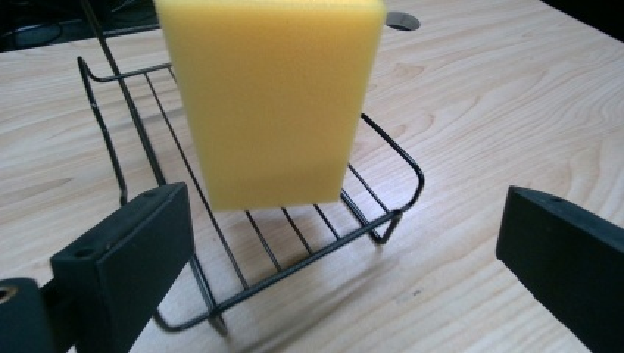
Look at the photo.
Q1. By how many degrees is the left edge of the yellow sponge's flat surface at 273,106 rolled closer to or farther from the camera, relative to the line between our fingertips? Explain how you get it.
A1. Normal (right, down, forward): [0.12, 0.72, -0.68]
Line between the fingertips: [1.00, 0.00, 0.00]
Result: 7° closer to the camera

